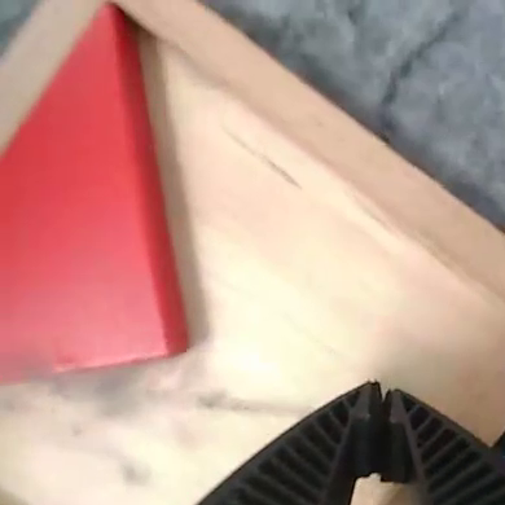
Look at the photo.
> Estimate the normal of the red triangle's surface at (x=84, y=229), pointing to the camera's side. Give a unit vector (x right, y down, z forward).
(-0.39, -0.02, -0.92)
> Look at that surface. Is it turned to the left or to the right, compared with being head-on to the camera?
To the left
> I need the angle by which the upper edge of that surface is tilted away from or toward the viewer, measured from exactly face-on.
Away from the viewer by 3 deg
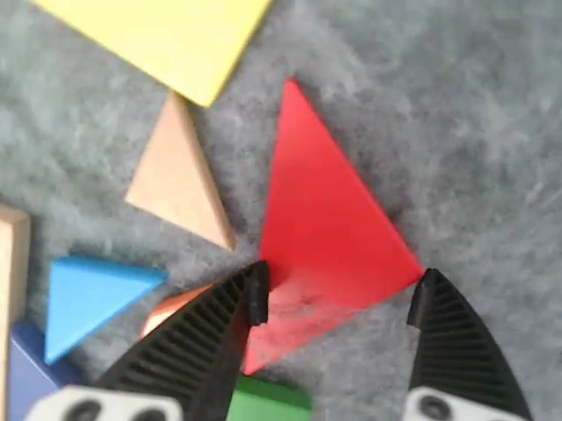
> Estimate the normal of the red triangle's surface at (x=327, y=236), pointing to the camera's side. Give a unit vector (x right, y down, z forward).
(-0.16, 0.38, -0.91)
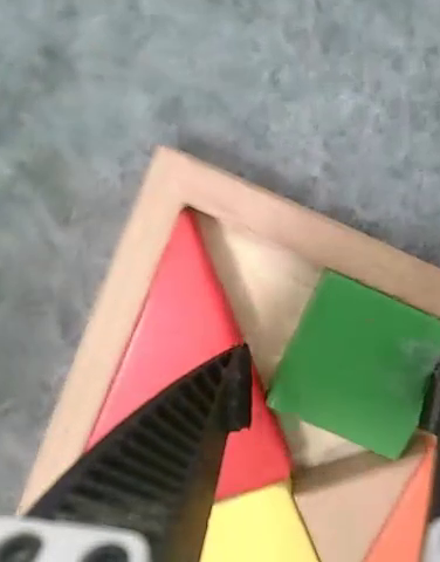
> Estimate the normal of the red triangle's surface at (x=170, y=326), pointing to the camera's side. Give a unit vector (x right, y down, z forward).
(-0.17, 0.16, -0.97)
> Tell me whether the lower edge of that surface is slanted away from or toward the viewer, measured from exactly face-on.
Away from the viewer
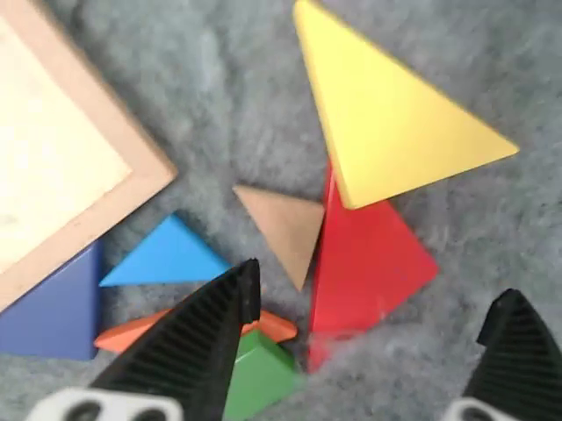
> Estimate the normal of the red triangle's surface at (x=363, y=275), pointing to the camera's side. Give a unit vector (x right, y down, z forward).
(0.14, 0.28, -0.95)
